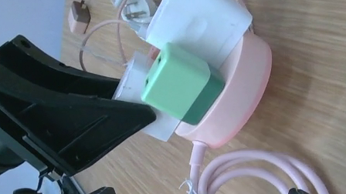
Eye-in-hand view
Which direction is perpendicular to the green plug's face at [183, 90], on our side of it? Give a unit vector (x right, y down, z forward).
(0.04, 0.45, -0.89)
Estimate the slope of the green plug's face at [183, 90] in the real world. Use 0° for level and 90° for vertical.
64 degrees
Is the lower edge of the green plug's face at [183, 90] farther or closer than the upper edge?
farther
